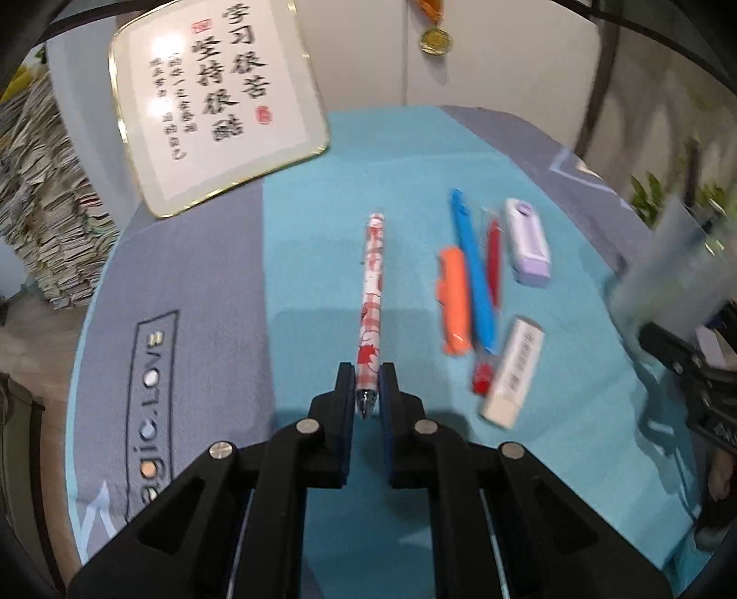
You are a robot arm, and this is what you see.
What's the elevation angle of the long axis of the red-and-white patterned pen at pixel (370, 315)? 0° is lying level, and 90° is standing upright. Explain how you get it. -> Ends: upper (375, 212); lower (365, 418)
Axis, lower to upper (right, down, forward): x=0.05, y=-0.81, z=0.58
Up: x=-0.02, y=-0.57, z=-0.82
Result: 1 degree
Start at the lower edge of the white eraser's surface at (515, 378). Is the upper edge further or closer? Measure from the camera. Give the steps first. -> Normal (right, down, forward): x=0.00, y=-0.53, z=-0.85
Result: further
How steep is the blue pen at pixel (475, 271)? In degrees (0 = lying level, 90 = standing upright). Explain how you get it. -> Ends: upper (452, 190); lower (491, 354)
Axis, lower to upper (right, down, forward): x=0.08, y=-0.78, z=0.62
Up: x=-0.02, y=-0.57, z=-0.82
Result: 4 degrees
